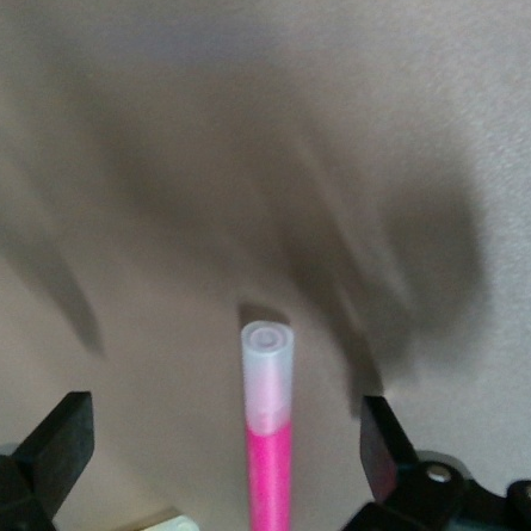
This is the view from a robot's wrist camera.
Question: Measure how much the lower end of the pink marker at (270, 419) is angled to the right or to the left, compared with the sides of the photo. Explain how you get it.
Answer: Ends: lower (269, 530); upper (270, 321)
Result: 0°

